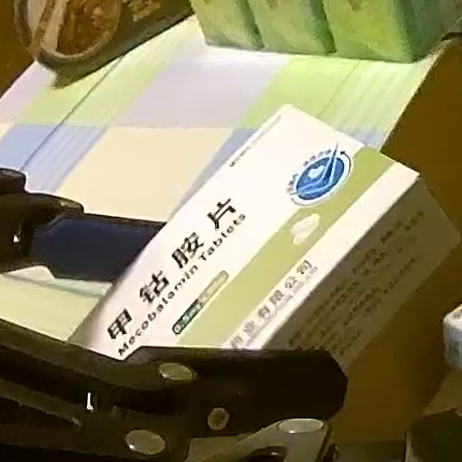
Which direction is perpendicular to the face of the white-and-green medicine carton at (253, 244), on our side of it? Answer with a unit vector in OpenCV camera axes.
x=-0.58, y=-0.60, z=-0.55
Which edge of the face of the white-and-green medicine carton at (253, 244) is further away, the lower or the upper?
upper
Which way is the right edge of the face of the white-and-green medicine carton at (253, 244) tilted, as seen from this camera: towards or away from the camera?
towards
